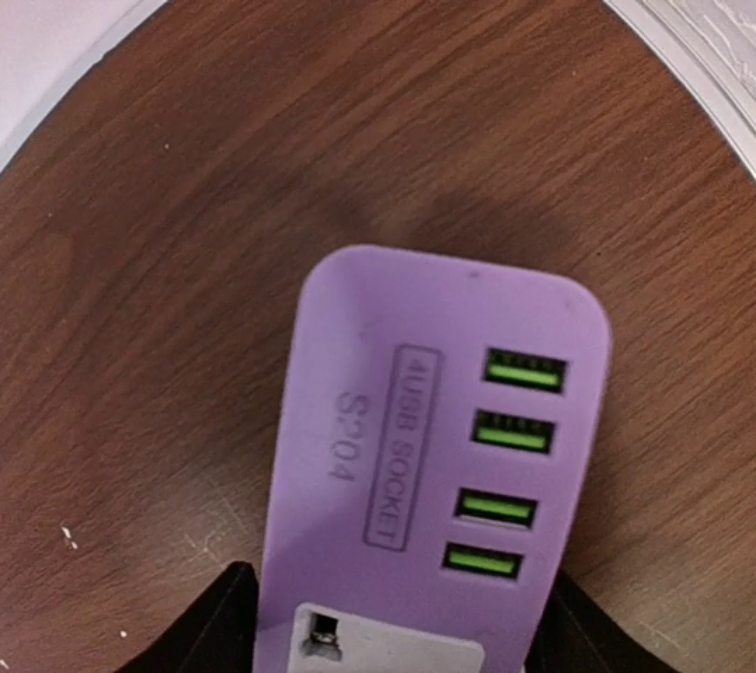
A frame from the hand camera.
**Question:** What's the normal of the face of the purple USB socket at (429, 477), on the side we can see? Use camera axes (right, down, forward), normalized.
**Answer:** (-0.21, -0.05, -0.98)

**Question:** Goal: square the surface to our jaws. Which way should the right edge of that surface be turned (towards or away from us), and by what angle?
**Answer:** Turn it 11° away from us.

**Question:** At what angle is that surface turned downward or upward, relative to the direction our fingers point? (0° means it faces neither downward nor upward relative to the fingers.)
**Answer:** 27° up.

